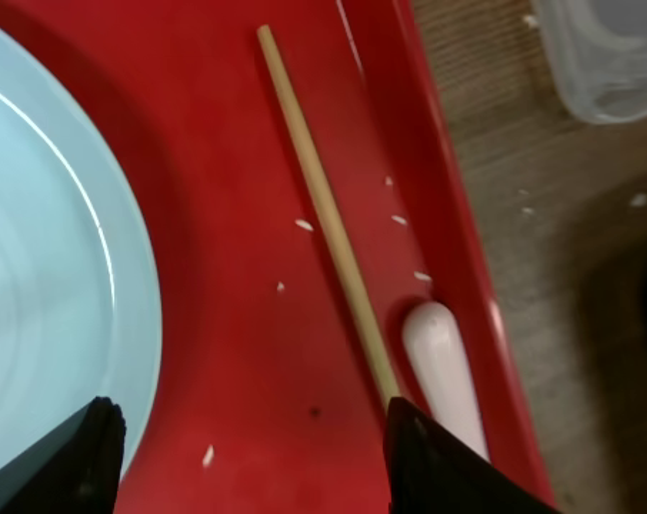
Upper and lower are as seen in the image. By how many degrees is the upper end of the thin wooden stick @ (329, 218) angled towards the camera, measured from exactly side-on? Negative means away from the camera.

12

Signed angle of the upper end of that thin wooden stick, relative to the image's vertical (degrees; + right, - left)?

-19

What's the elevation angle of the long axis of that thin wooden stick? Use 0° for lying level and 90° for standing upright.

1 degree

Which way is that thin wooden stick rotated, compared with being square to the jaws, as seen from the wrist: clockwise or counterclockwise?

counterclockwise

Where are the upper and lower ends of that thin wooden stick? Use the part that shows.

(261, 26) and (395, 406)

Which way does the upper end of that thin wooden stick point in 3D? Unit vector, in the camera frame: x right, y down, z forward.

x=-0.33, y=-0.91, z=-0.25

